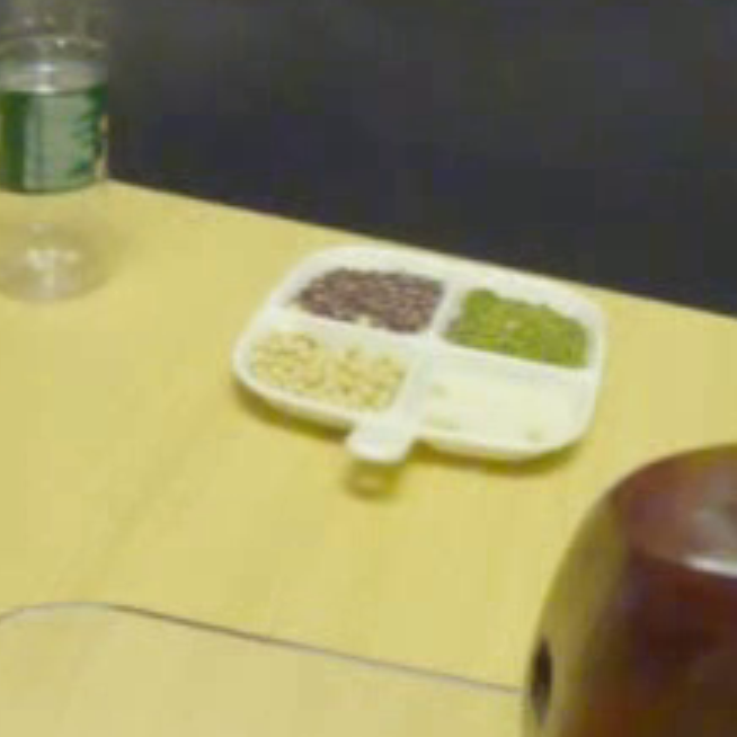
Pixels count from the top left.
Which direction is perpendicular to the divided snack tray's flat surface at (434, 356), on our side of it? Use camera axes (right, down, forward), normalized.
(0.10, -0.83, -0.54)
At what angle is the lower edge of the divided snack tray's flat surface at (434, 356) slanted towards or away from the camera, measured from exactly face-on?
58° towards
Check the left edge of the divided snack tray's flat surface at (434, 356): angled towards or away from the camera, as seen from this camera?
towards
